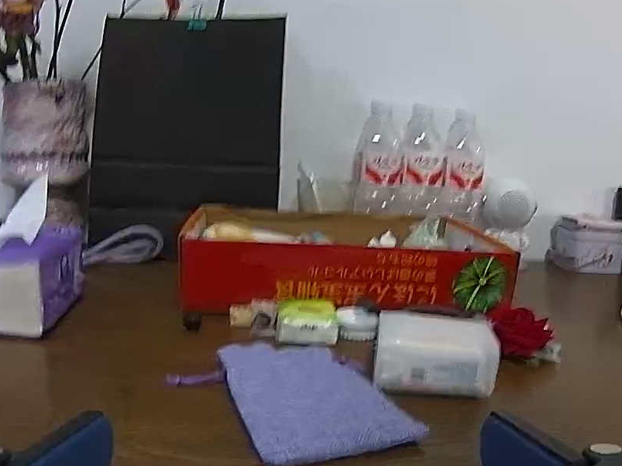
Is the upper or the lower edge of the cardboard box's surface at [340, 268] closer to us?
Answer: upper
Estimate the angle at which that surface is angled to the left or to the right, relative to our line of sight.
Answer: 8 deg right
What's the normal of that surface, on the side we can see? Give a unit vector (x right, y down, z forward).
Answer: [0.08, 0.19, -0.98]
